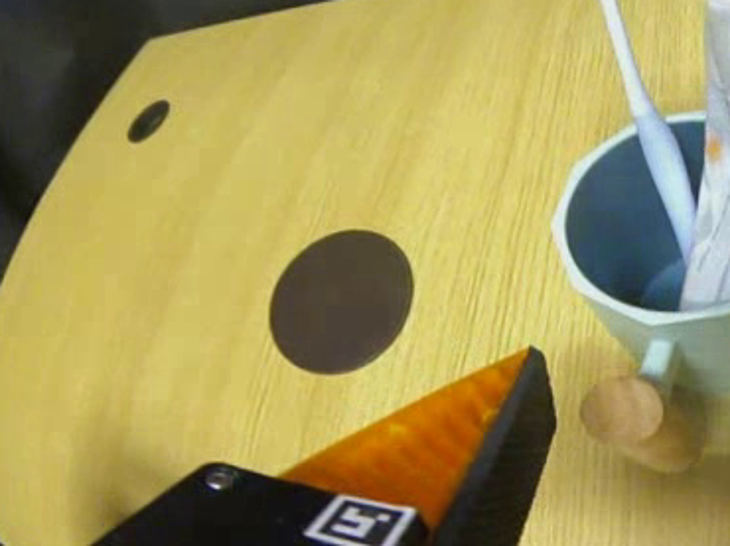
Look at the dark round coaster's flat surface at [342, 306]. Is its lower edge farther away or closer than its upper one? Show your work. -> Normal (right, down, forward): x=-0.53, y=-0.41, z=-0.74
Result: Closer.
